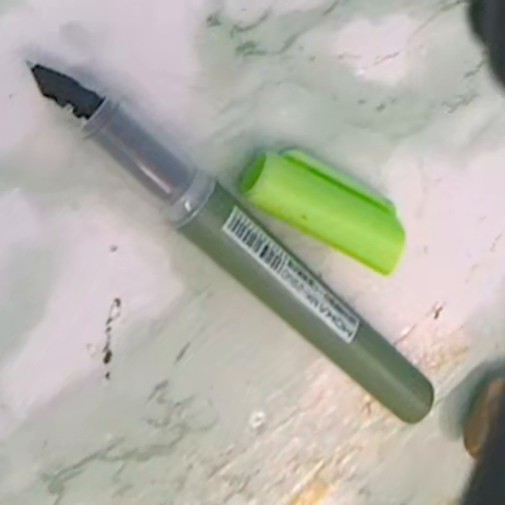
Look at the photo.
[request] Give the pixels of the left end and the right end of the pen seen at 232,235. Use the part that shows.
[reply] 37,59 and 428,411
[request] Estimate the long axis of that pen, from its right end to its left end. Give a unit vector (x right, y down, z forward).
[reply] x=-0.71, y=-0.59, z=-0.39
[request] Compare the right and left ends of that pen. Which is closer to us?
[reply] Left.
